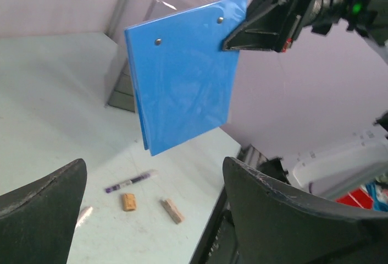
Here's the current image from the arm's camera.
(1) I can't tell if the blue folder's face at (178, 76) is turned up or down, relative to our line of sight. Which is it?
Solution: Down
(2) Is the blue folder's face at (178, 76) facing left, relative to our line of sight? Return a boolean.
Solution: False
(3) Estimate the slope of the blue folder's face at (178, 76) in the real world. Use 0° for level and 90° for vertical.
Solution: 79 deg
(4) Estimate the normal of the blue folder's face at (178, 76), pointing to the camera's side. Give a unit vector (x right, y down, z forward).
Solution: x=0.49, y=0.61, z=-0.62
